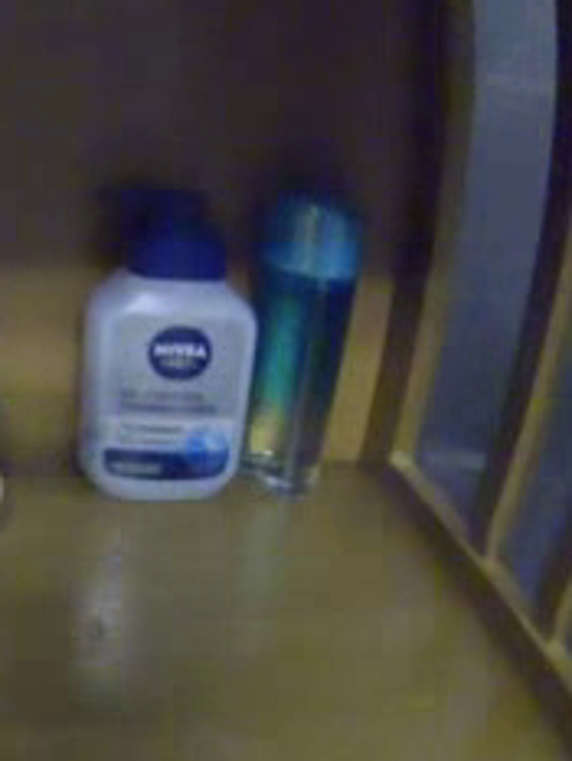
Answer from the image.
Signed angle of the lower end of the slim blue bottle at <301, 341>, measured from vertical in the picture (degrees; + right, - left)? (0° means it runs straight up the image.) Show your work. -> Ends: lower <276, 493>; upper <315, 191>
Result: -8
